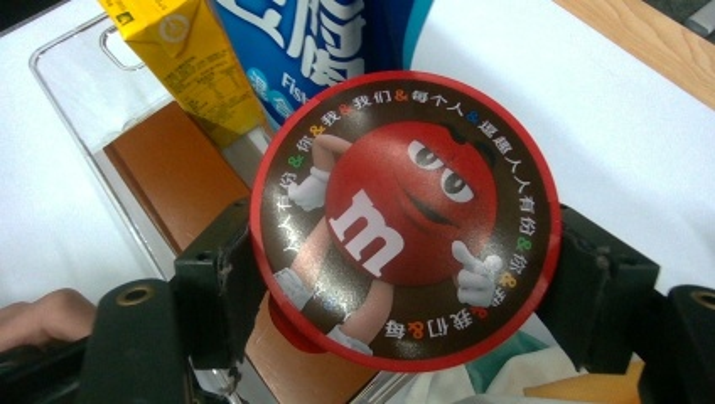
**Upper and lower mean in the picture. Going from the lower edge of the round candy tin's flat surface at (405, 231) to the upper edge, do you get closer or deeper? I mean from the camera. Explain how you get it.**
Normal (right, down, forward): (-0.02, -0.23, -0.97)
Result: deeper

